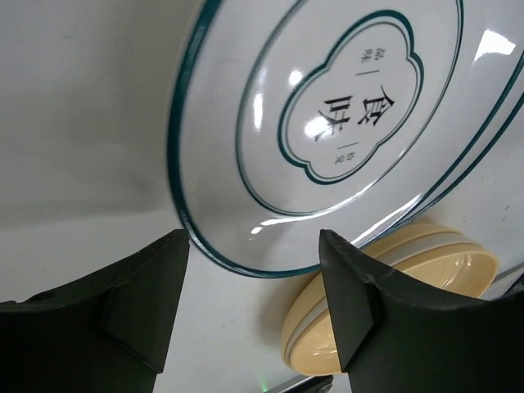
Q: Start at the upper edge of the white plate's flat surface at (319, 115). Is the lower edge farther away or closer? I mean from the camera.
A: Farther away
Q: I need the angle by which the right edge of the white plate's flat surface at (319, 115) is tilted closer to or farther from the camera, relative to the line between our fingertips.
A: 24° farther
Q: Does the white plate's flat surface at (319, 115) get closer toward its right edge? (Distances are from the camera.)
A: No
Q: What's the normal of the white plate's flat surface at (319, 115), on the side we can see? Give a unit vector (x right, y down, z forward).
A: [0.40, 0.60, -0.69]
